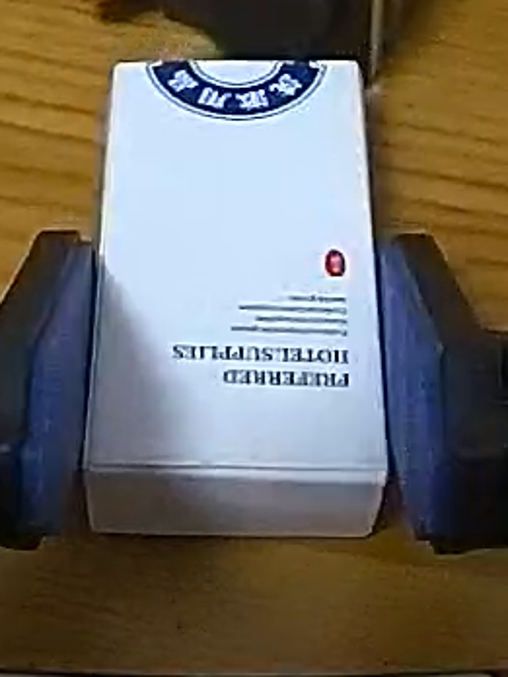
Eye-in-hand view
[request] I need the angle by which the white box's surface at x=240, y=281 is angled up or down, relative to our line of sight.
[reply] Up by 35°
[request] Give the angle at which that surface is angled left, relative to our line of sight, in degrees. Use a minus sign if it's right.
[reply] 0
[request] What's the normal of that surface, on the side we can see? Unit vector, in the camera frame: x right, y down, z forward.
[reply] [0.01, -0.53, -0.85]
